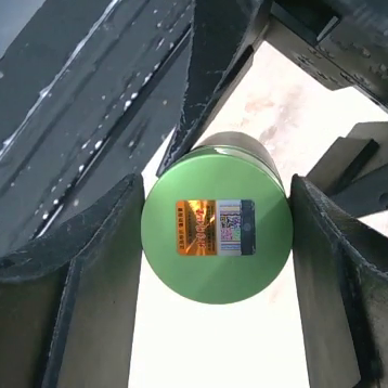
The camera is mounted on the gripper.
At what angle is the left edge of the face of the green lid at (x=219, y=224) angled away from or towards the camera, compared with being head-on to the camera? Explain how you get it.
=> Normal (right, down, forward): x=-0.08, y=0.17, z=-0.98
Result: 1 deg away from the camera
